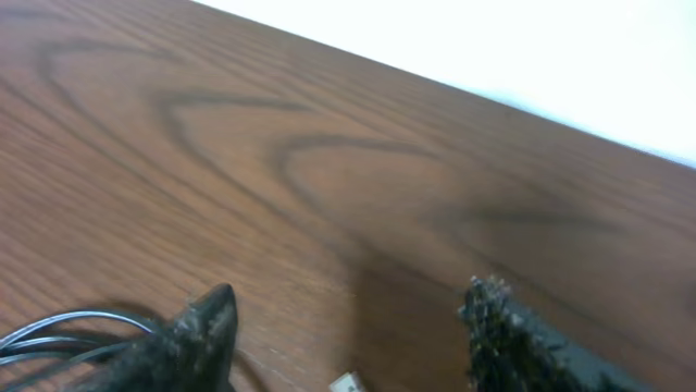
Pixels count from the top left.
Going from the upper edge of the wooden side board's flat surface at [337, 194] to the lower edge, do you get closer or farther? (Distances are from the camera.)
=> closer
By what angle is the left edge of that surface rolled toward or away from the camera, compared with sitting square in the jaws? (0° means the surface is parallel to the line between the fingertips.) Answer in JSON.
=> {"direction": "none", "degrees": 0}
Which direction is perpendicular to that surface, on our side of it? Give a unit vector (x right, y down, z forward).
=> [0.01, -0.49, -0.87]
